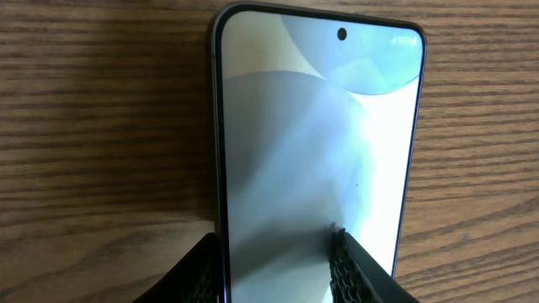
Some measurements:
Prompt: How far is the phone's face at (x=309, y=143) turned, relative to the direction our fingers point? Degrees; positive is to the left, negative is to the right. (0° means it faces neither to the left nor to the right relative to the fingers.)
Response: -15

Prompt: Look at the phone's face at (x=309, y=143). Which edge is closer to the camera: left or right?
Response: the left edge

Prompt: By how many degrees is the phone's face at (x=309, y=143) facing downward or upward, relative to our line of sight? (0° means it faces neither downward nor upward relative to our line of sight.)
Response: 13° downward

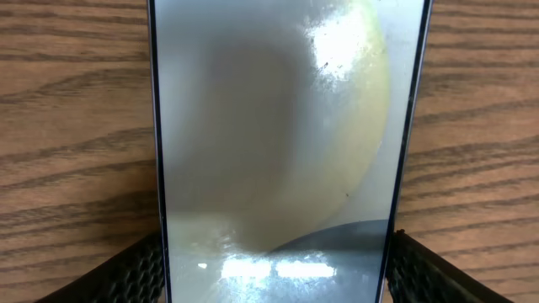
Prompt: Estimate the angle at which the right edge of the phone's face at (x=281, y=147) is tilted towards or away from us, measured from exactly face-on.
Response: 3° away from us

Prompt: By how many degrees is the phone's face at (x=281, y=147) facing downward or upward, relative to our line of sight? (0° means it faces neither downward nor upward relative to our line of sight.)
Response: 13° downward

